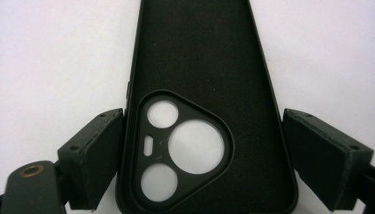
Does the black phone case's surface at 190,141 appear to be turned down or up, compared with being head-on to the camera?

Up

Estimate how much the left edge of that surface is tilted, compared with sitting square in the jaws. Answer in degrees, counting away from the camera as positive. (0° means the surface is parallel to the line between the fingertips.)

0

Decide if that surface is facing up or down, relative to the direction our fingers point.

Up

